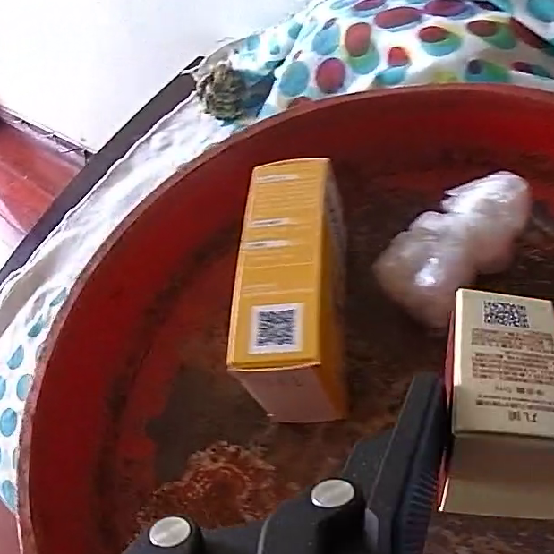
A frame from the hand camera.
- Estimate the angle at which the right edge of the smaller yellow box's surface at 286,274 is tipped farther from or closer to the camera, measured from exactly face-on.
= 17° closer to the camera
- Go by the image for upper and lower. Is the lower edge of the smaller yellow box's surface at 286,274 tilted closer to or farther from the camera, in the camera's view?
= closer to the camera
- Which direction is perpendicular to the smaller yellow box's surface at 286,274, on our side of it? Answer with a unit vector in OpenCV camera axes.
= (-0.26, -0.54, -0.80)
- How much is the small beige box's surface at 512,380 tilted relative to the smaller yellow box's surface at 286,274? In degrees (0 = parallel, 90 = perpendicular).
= 15°
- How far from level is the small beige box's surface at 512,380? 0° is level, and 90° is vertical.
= 14°
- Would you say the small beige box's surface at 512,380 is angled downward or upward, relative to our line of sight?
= upward
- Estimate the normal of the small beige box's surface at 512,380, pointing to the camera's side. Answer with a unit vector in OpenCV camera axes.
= (-0.17, -0.74, -0.66)
